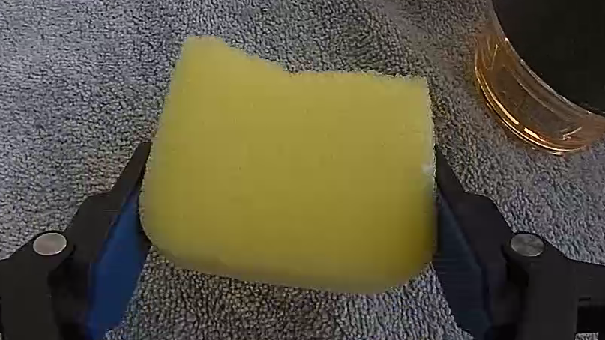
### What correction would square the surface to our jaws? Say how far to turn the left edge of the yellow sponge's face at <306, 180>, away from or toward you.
Turn it away from me by 4°.

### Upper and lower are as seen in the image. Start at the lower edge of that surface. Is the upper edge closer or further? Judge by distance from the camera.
Further.

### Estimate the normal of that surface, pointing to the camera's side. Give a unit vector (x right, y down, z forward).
[0.12, -0.34, -0.93]

